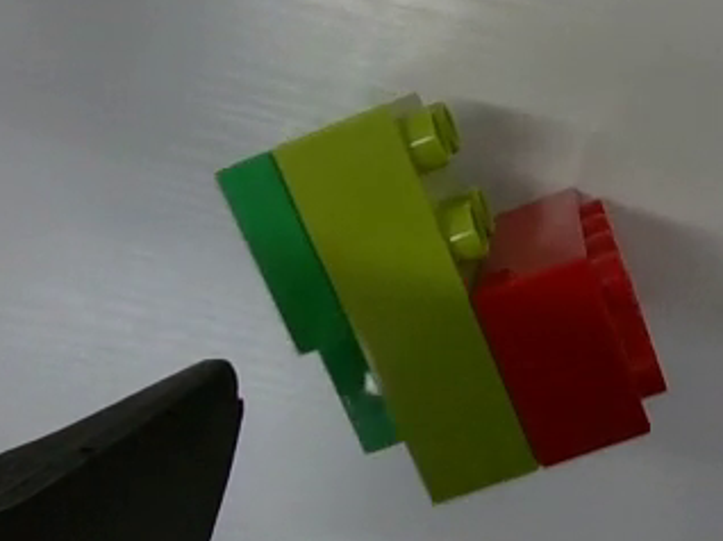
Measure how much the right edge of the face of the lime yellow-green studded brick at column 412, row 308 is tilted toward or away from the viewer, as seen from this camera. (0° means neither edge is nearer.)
Toward the viewer by 9 degrees.
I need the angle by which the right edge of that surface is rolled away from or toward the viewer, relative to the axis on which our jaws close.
Toward the viewer by 1 degree.
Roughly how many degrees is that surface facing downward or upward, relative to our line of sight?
Downward by 14 degrees.
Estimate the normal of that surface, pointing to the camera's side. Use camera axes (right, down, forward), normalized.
(-0.20, 0.21, -0.96)
